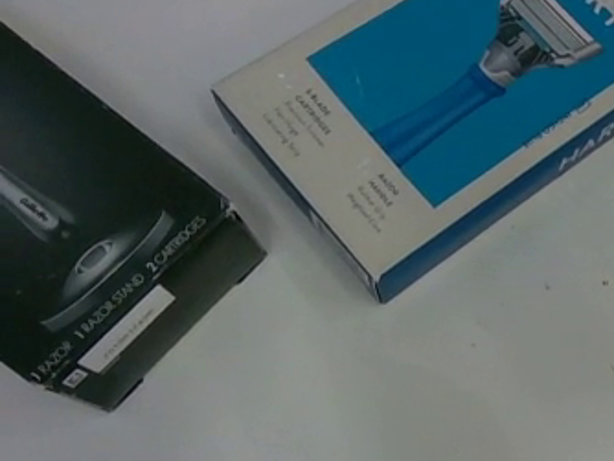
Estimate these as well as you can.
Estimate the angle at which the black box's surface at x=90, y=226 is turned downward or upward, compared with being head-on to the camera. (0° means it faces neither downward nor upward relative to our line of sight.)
up by 24 deg
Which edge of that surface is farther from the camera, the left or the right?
left
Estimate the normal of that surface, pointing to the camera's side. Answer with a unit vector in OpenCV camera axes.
[-0.18, -0.39, -0.91]
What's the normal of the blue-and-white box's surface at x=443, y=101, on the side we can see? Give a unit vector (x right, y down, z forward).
[-0.18, -0.39, -0.90]
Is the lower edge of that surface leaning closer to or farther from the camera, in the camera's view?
closer
